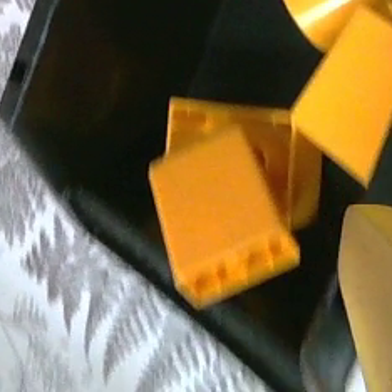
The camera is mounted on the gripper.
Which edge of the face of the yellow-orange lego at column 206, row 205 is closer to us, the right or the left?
Right.
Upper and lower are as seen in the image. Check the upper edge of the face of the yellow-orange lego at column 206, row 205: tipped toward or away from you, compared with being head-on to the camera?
Away.
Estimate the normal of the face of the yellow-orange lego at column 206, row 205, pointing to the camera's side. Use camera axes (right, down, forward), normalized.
x=-0.36, y=-0.42, z=-0.83
